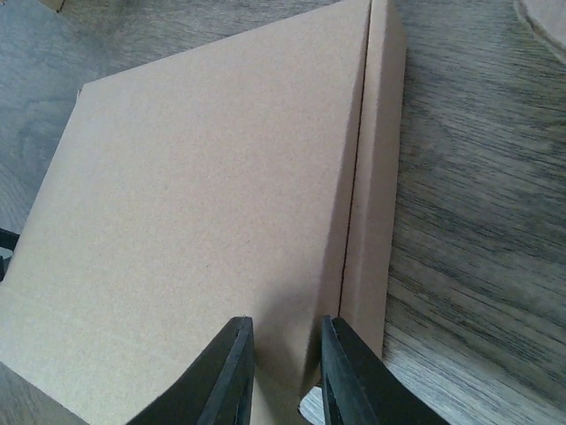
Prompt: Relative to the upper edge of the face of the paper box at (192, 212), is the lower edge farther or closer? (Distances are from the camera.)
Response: closer

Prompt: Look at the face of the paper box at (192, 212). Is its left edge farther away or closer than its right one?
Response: farther away

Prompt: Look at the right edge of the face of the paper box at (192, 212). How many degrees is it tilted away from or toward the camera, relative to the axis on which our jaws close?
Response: 30 degrees toward the camera

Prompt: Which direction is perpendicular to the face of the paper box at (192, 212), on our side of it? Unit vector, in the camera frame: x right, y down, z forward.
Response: (-0.50, -0.32, -0.80)

